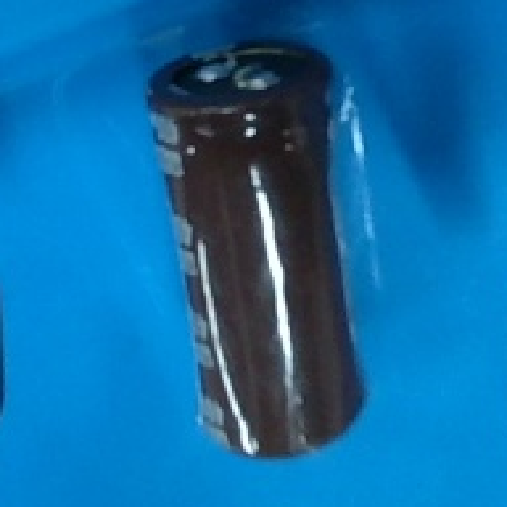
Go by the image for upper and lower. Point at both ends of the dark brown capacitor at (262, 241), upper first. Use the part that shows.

(237, 44) and (289, 458)

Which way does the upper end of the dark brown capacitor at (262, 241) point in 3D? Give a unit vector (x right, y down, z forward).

x=-0.12, y=-0.86, z=-0.50

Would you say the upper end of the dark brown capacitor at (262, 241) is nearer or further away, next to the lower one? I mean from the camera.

Nearer

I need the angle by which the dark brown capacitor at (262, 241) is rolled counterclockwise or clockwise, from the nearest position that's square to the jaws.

5 degrees counterclockwise

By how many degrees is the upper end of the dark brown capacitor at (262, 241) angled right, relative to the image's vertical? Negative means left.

-7

